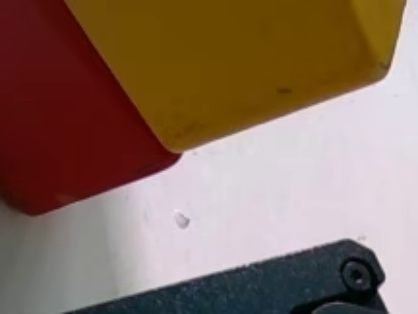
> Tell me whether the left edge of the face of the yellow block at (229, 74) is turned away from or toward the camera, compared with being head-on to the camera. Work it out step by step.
Normal (right, down, forward): (-0.27, 0.55, -0.79)
Result: Away
